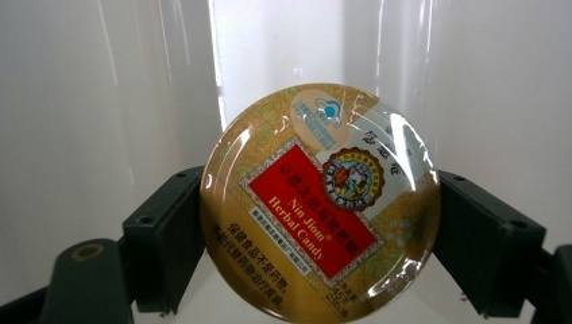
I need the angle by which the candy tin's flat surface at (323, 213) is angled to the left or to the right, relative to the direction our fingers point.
Left by 1°
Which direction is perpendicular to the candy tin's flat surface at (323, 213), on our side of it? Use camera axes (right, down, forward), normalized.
[-0.01, 0.07, -1.00]
